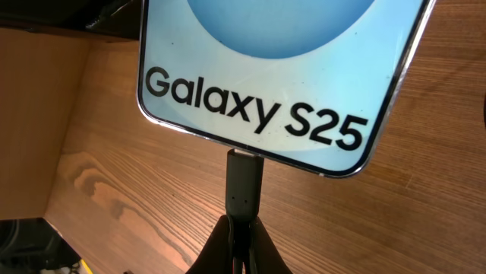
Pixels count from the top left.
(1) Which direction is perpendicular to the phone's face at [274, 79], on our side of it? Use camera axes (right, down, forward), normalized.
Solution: [-0.28, 0.15, -0.95]
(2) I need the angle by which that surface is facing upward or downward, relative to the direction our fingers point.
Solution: upward by 16°
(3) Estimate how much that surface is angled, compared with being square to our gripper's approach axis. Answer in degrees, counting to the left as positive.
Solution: 17
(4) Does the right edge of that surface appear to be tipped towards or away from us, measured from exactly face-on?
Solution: towards us
